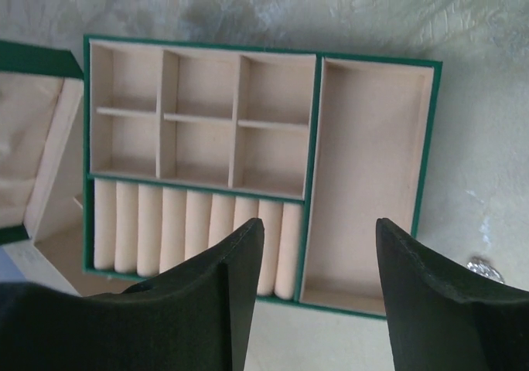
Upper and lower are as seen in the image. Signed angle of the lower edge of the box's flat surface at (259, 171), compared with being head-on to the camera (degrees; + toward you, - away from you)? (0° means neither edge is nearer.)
-4
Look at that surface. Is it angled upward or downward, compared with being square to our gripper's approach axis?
up
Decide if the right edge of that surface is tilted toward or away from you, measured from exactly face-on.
toward
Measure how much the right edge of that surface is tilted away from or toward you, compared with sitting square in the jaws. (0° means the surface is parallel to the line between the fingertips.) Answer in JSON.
{"direction": "toward", "degrees": 4}
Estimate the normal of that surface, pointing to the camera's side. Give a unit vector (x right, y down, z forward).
x=-0.24, y=0.11, z=-0.97
